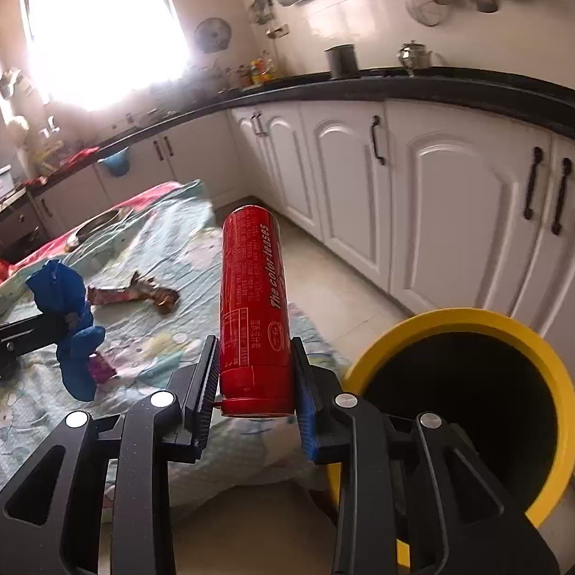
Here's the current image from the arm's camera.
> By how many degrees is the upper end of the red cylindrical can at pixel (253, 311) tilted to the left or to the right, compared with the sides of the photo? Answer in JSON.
{"direction": "left", "degrees": 2}
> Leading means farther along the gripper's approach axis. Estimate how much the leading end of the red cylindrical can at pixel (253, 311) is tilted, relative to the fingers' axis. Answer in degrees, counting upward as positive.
44
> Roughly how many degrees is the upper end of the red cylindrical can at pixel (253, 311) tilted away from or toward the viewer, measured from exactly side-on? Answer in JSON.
{"direction": "away", "degrees": 28}
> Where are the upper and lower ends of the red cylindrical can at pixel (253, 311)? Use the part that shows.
(249, 205) and (256, 417)
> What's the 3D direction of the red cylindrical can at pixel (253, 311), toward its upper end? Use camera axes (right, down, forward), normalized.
x=-0.09, y=-0.88, z=0.47
